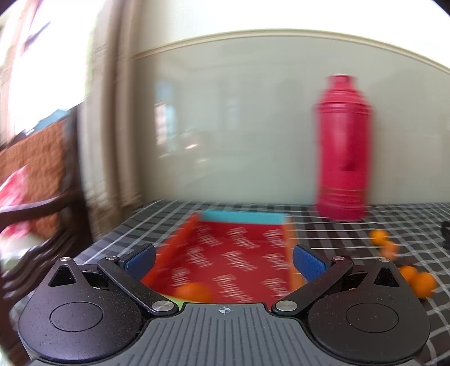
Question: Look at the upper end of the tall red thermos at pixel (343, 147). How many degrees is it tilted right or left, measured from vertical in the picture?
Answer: 0°

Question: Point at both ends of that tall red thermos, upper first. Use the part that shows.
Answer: (338, 74) and (339, 220)

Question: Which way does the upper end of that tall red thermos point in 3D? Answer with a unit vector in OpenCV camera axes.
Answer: [-0.07, -0.98, -0.20]

